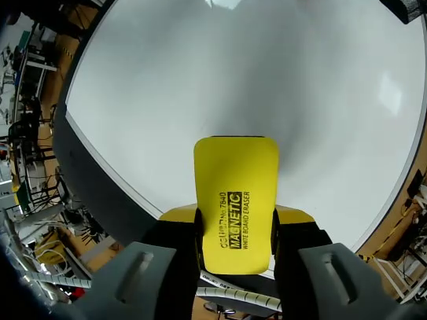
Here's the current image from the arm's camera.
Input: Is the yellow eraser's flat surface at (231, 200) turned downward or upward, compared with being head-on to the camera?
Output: down
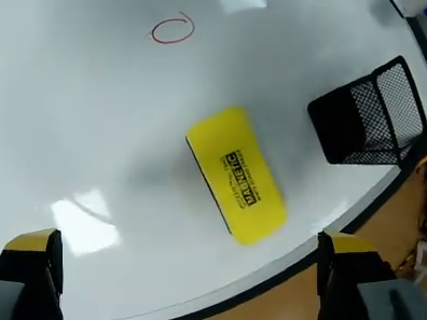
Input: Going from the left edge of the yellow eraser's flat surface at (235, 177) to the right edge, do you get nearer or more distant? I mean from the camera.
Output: more distant
